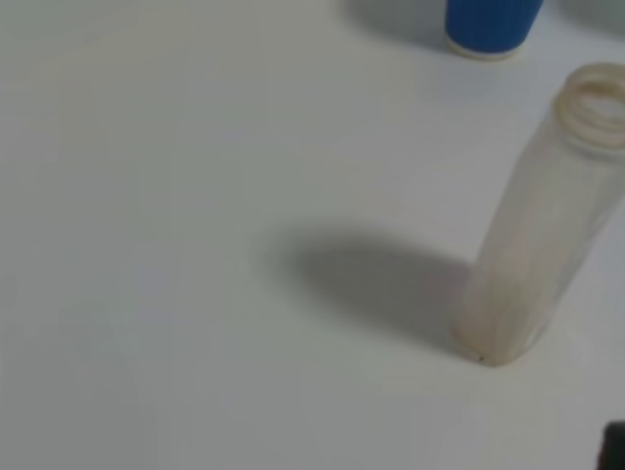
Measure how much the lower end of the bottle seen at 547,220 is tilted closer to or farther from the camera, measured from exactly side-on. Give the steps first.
Ends: lower 483,362; upper 616,64
Axis, upper to lower (right, down, forward): [-0.06, 0.66, 0.75]
Result: Farther by 46 degrees
